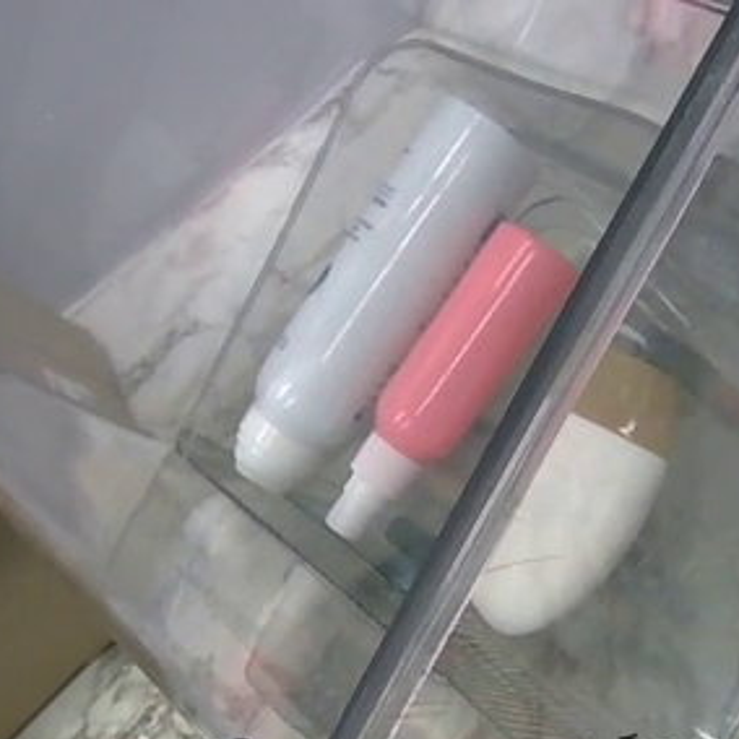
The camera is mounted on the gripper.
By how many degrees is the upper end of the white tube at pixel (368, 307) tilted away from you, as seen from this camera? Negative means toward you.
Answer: -1
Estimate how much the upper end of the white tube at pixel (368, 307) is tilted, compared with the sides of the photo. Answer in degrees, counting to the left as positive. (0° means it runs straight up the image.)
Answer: -34
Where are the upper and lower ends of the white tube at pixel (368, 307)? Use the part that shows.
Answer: (494, 122) and (251, 480)
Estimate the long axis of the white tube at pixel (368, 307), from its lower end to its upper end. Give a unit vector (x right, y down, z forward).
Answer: [0.58, -0.81, -0.07]
